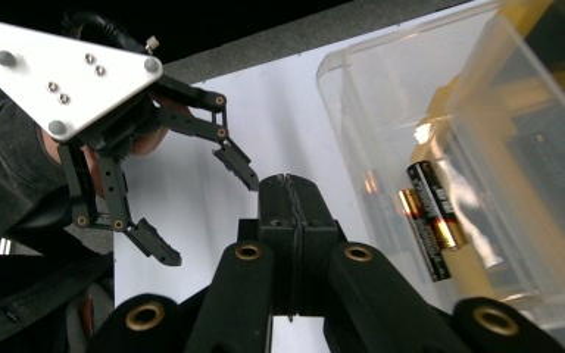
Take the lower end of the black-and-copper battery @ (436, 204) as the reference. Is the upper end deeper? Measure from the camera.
yes
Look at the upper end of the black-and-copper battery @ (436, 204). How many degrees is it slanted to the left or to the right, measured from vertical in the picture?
left by 21 deg
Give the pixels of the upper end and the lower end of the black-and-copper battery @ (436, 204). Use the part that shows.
(419, 161) and (453, 249)
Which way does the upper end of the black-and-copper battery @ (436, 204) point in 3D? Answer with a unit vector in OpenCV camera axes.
[-0.17, -0.90, 0.39]
